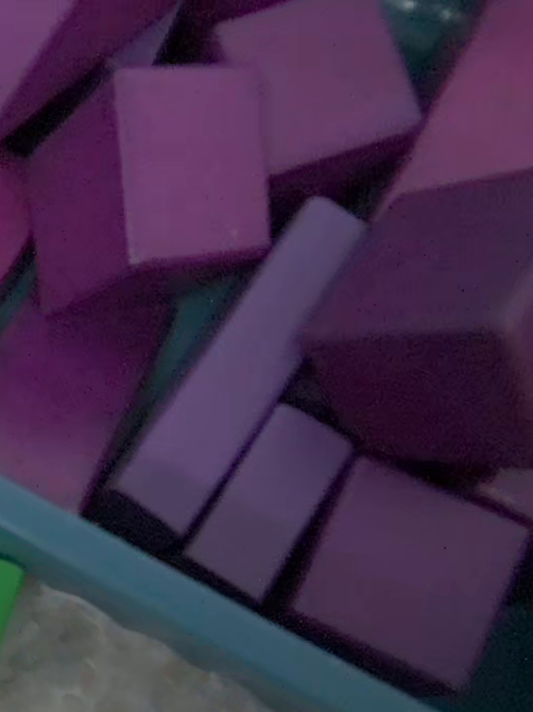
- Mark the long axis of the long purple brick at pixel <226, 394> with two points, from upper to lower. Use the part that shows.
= <339, 206> and <134, 545>
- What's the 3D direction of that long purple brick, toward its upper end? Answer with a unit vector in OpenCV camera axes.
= x=0.41, y=-0.76, z=0.51
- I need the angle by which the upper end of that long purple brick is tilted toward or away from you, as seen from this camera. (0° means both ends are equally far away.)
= 29 deg away from me
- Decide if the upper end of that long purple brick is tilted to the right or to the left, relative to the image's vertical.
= to the right
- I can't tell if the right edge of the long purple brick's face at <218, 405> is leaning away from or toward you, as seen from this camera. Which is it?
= away from me
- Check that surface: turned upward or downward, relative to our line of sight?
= upward
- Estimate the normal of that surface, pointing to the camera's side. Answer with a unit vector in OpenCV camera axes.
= x=0.38, y=-0.36, z=-0.85
